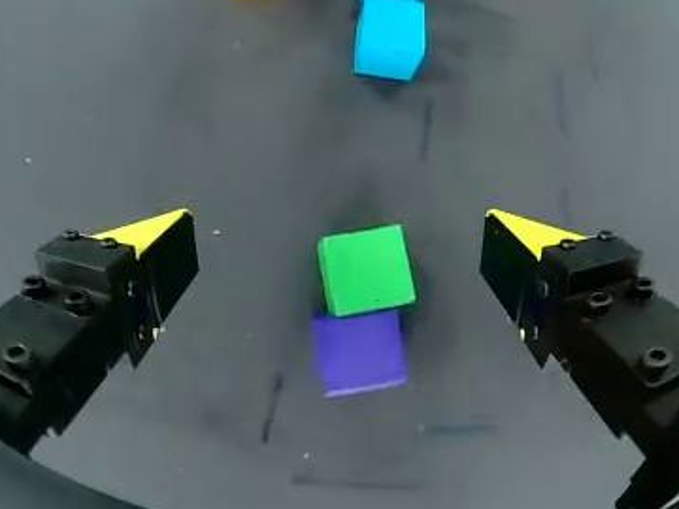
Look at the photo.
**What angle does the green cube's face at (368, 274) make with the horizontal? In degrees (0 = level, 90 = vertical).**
1°

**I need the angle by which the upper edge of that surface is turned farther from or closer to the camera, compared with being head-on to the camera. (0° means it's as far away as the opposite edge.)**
Farther by 1°

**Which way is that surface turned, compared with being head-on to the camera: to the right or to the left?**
Right

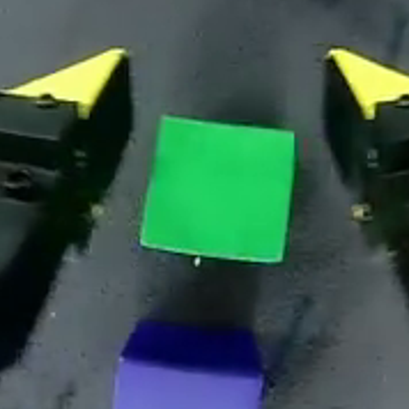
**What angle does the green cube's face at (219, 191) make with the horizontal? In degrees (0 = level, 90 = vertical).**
5°

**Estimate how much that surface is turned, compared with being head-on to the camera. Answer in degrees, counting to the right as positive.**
0

